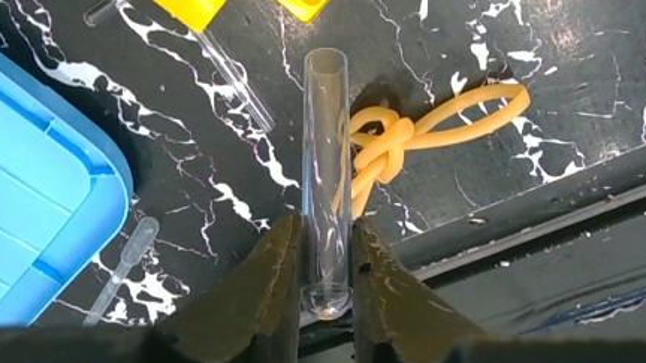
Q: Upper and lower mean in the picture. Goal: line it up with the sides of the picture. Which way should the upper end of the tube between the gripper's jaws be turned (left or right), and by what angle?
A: 0°
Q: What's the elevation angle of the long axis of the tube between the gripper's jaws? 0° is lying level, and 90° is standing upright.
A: 65°
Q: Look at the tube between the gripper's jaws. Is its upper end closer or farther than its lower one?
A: farther
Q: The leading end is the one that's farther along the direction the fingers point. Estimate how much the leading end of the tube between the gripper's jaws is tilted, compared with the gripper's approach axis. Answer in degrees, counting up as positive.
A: 7
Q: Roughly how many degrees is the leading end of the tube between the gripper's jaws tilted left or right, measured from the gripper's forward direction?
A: 1° left
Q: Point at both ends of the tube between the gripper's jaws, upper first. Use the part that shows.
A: [327, 48] and [328, 318]
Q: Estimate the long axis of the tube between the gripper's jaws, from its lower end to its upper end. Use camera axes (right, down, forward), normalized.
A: x=0.00, y=-0.86, z=0.51
